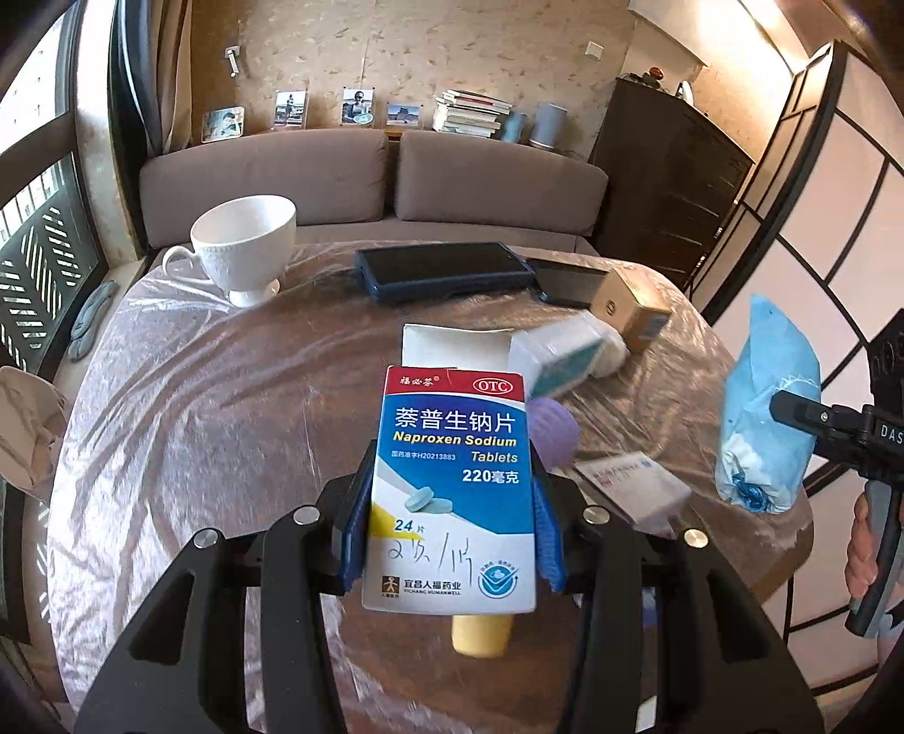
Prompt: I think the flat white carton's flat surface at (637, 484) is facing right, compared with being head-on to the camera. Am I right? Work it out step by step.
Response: Normal (right, down, forward): x=0.23, y=-0.91, z=-0.34
Result: yes

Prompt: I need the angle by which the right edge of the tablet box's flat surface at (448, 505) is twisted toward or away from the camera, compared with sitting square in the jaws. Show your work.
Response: Normal (right, down, forward): x=0.07, y=-0.59, z=-0.81
Line between the fingertips: x=1.00, y=0.01, z=0.02
Result: away by 3°

